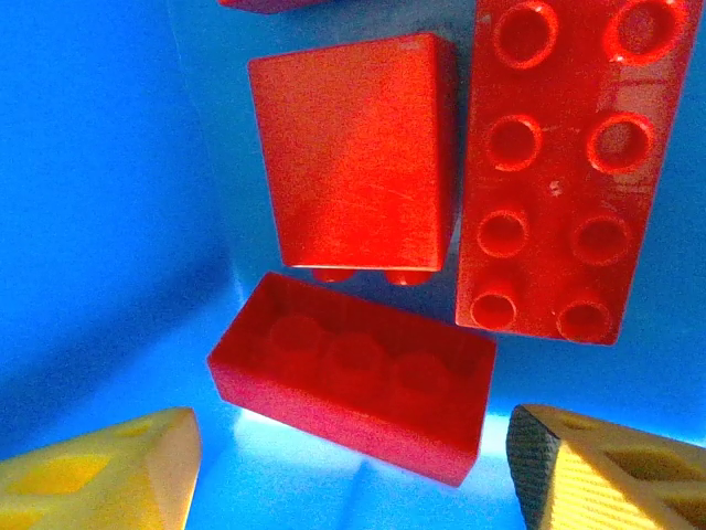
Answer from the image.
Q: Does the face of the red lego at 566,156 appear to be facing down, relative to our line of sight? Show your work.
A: Normal (right, down, forward): x=-0.27, y=0.40, z=-0.87
Result: yes
